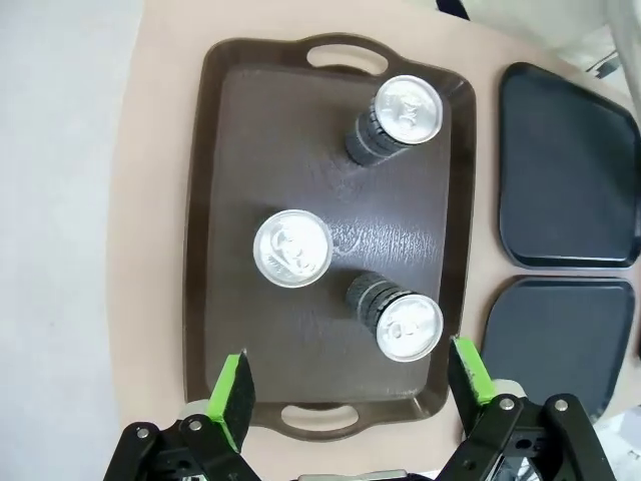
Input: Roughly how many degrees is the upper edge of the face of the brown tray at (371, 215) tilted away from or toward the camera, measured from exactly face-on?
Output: 1 degree toward
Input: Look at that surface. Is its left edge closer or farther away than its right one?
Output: closer
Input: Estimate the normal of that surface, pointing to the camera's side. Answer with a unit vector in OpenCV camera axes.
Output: x=0.15, y=0.08, z=-0.99
